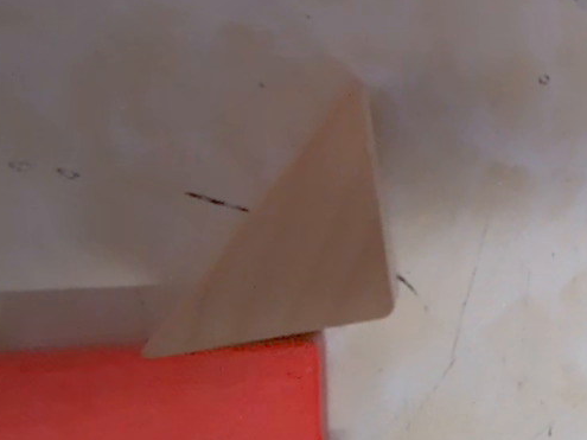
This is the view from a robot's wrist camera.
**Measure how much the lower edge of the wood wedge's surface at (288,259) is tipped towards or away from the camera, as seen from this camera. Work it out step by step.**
Normal (right, down, forward): [-0.15, 0.00, -0.99]
Result: 3 degrees away

